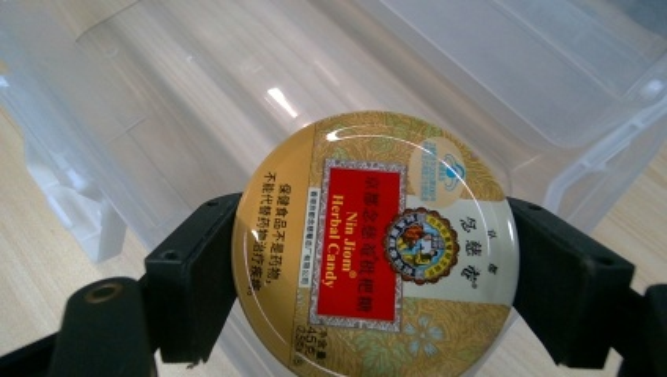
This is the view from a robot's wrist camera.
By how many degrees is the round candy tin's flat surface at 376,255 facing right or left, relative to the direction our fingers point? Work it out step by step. Normal (right, down, forward): x=-0.02, y=-0.26, z=-0.97
Fingers: x=-0.01, y=-0.31, z=0.95
Result: 2° left.
